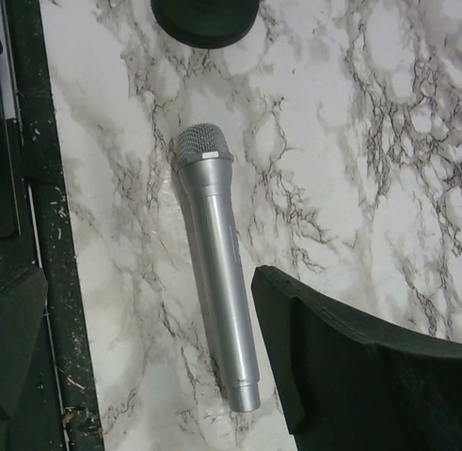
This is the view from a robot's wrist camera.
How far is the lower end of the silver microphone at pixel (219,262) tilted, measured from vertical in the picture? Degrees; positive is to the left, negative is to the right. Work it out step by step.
Ends: lower (245,411); upper (194,125)
Result: -10
